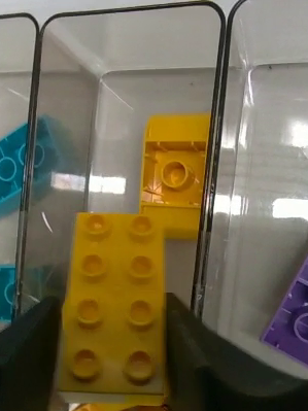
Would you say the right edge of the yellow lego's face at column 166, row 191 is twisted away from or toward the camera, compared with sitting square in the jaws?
toward
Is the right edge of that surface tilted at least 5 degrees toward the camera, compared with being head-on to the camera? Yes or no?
yes
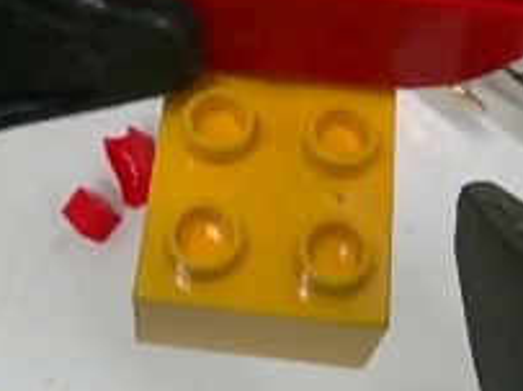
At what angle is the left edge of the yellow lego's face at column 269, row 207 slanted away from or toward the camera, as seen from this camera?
4 degrees toward
